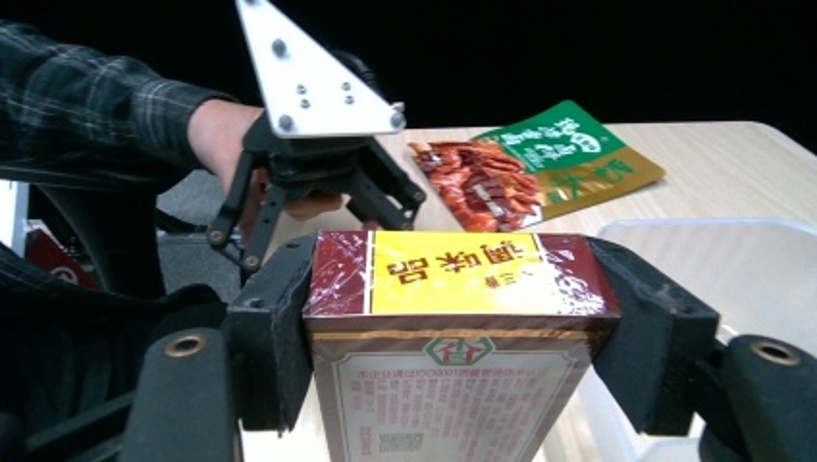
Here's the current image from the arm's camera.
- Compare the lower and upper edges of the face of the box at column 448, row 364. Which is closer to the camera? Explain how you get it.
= Normal (right, down, forward): (0.07, 0.59, -0.80)
Result: upper
